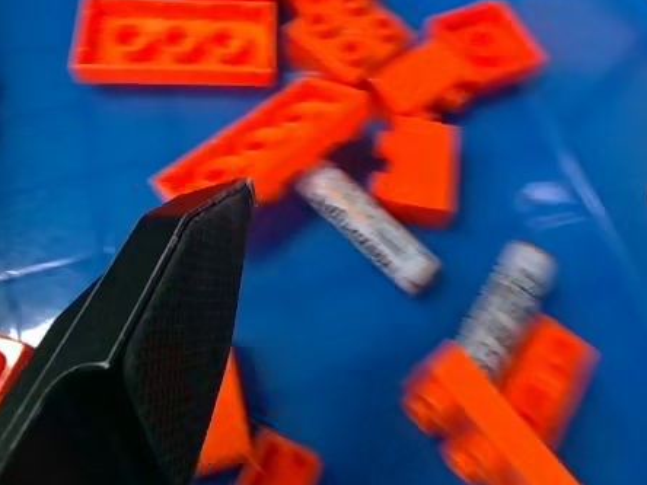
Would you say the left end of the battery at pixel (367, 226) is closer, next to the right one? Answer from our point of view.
No
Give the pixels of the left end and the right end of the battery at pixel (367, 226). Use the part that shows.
(308, 168) and (427, 285)
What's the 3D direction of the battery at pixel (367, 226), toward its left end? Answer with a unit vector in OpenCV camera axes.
x=-0.69, y=-0.70, z=0.18
